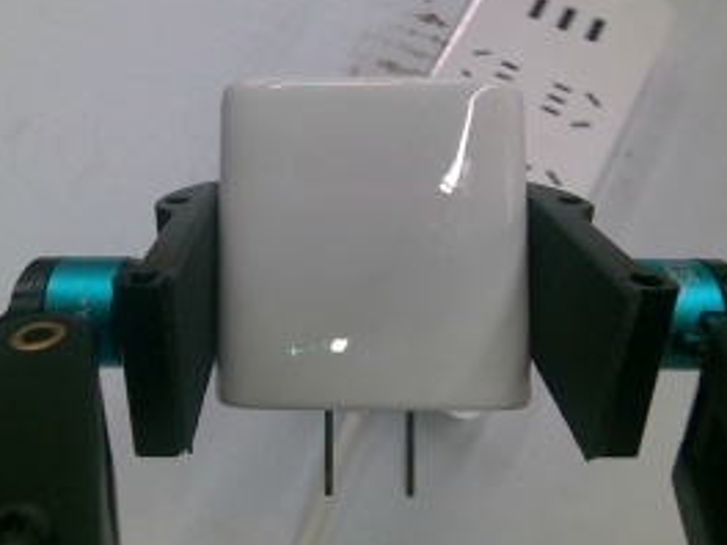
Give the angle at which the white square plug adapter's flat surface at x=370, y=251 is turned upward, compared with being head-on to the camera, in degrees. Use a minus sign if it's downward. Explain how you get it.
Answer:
Normal (right, down, forward): (0.05, 0.01, -1.00)
Result: 1
